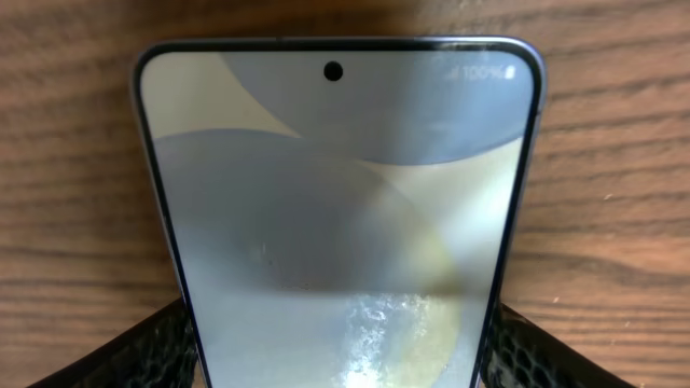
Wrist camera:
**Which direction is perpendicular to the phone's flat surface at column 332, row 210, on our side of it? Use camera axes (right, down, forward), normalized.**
[-0.03, 0.45, -0.89]

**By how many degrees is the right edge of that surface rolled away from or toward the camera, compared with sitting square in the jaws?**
1 degree toward the camera

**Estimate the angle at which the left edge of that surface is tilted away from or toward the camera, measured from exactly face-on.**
4 degrees away from the camera

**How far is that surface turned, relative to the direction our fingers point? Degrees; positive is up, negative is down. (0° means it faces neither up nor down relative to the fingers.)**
-1

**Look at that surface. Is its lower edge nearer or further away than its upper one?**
further away

